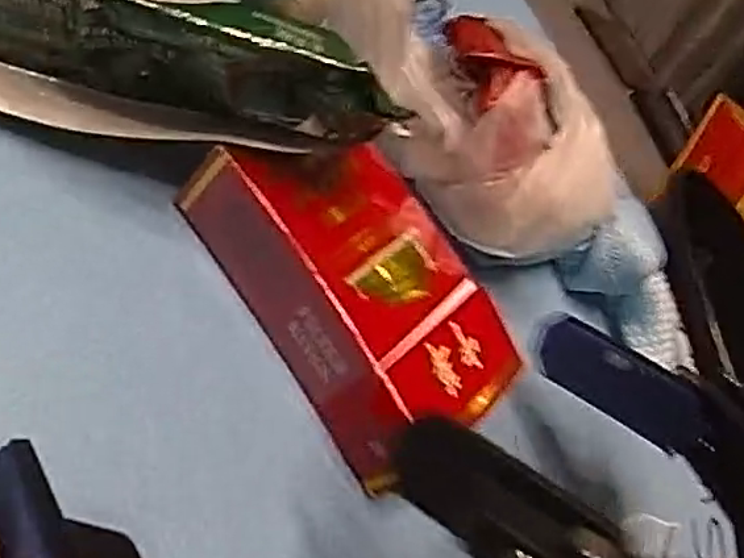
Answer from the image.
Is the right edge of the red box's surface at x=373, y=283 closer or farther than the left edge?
farther
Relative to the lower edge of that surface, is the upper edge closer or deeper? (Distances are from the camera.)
deeper
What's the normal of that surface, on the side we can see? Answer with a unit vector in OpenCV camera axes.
x=0.61, y=-0.50, z=-0.61
